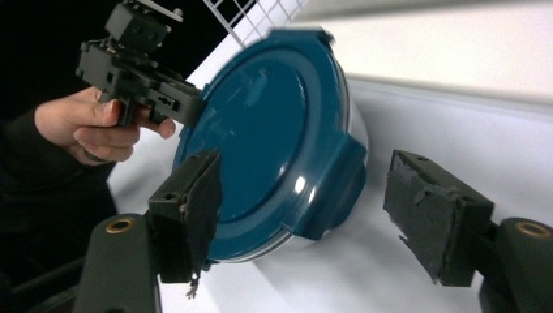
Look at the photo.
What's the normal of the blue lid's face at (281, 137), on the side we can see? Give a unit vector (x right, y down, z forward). (-0.65, -0.37, -0.67)
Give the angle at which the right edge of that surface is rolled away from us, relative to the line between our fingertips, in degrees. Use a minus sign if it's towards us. -41
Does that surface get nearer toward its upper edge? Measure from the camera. no
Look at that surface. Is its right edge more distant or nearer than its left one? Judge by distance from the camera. nearer
